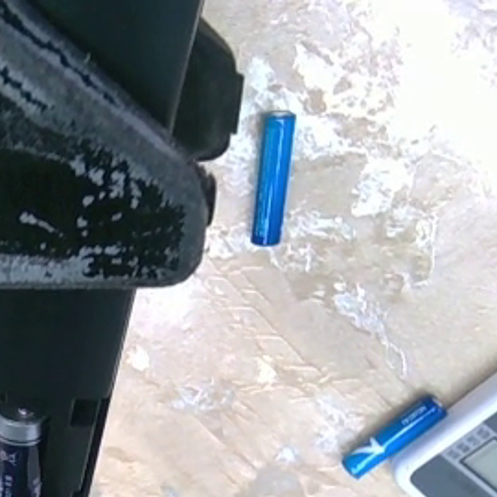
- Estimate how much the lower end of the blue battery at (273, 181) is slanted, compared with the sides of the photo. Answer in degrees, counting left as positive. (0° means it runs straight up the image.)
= 6
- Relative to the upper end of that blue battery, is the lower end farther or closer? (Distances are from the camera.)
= Farther.
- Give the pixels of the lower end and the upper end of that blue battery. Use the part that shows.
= (266, 245) and (281, 112)
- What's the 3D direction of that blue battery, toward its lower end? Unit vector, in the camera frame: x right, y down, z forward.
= x=-0.06, y=0.95, z=0.30
